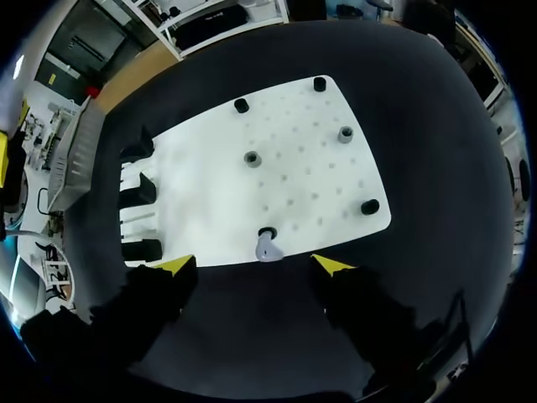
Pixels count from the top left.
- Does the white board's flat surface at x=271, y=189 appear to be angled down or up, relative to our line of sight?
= up
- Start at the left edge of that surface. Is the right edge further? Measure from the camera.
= no
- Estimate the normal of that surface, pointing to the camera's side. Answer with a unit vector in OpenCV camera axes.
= [-0.20, -0.14, -0.97]
